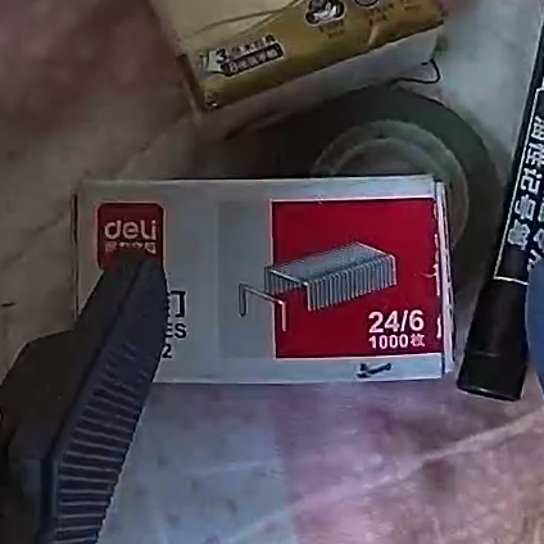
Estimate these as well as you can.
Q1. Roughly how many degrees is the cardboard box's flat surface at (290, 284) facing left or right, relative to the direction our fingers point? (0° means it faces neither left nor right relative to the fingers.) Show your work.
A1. Normal (right, down, forward): x=-0.09, y=0.00, z=-1.00
Fingers: x=0.07, y=-0.51, z=0.86
Result: Left by 1 degree

